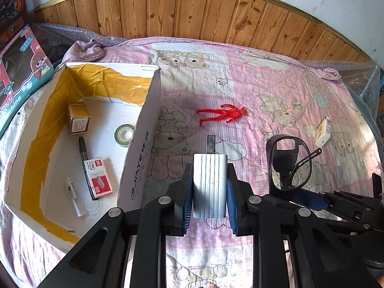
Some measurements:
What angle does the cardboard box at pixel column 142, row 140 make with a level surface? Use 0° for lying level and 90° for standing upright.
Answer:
6°
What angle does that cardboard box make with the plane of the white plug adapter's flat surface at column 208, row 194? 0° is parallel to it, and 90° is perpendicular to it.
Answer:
20°
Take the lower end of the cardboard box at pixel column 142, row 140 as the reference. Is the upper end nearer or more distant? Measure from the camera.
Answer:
more distant
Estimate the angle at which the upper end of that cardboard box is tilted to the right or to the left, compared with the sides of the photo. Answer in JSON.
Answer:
{"direction": "right", "degrees": 13}
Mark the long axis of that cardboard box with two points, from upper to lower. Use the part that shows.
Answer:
column 163, row 70 and column 129, row 212
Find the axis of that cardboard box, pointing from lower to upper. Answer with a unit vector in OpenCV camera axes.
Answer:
x=0.11, y=-0.93, z=0.35
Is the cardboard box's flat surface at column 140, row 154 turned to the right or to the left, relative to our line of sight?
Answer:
right
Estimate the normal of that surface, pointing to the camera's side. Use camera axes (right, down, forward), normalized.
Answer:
x=0.99, y=0.13, z=0.02
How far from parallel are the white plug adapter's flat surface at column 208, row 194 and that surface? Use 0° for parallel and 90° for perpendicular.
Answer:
82°
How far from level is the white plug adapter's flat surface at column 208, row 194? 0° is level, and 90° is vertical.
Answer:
27°
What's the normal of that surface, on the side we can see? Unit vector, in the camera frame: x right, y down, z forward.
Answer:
x=-0.12, y=-0.02, z=-0.99
